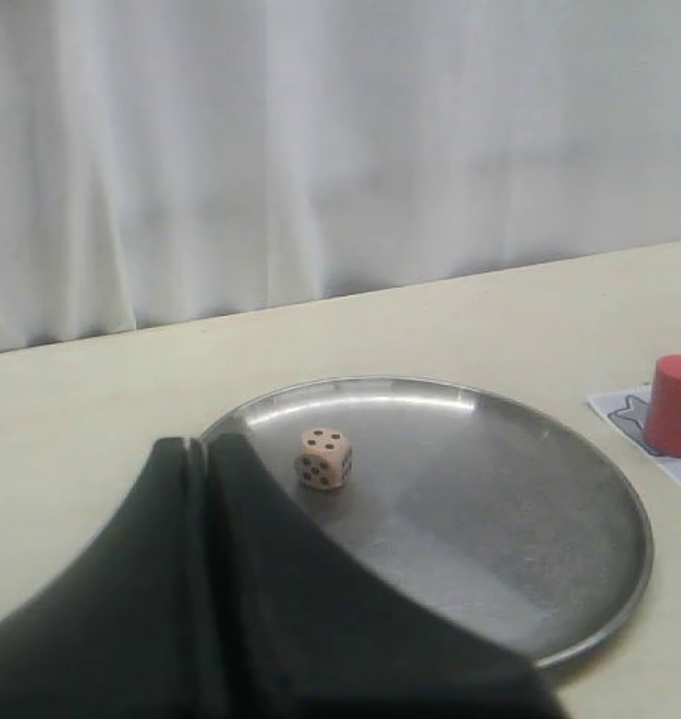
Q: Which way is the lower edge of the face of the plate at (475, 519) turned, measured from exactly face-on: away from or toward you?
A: Toward me
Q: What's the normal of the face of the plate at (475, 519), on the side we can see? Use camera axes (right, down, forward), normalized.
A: x=-0.01, y=-0.89, z=-0.46
